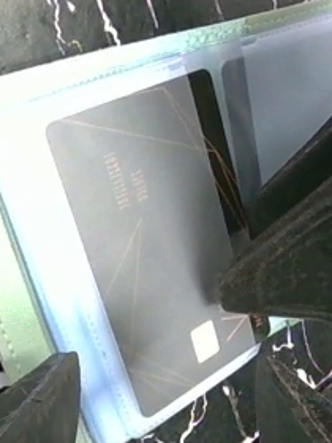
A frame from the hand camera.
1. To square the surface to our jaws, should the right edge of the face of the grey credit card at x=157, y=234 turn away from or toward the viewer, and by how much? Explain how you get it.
Normal (right, down, forward): x=0.56, y=0.06, z=-0.82
Line between the fingertips: x=1.00, y=0.01, z=-0.01
Result: turn it toward the viewer by 35°
